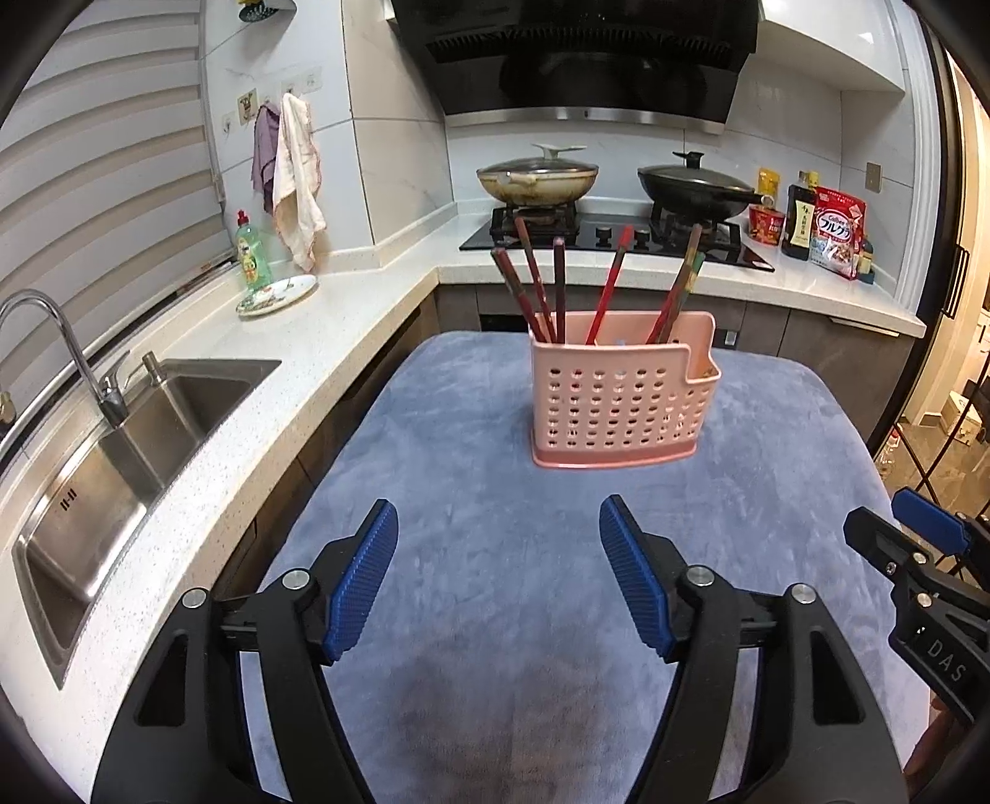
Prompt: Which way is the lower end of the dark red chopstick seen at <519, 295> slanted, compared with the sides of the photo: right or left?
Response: Right

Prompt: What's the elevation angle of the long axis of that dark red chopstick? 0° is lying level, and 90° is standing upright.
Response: 68°

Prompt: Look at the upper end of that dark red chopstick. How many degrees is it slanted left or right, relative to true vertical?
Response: Left by 21°

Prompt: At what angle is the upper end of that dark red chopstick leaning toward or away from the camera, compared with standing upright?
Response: Toward by 6°

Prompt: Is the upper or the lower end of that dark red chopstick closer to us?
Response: Upper

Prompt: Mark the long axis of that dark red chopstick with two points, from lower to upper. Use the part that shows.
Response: <543, 343> and <496, 248>

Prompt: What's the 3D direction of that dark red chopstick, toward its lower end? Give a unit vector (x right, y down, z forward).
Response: x=0.42, y=0.65, z=0.63

